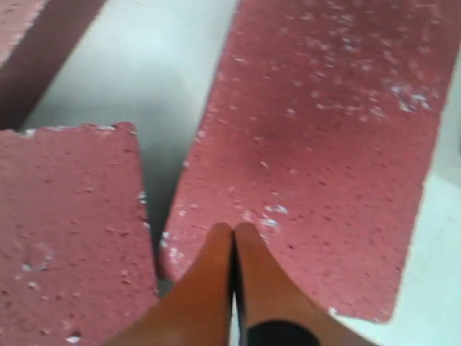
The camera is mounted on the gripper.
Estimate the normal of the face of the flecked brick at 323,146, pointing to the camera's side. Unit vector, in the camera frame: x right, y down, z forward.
x=0.04, y=-0.05, z=-1.00

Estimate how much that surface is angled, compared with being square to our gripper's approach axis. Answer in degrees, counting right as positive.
3

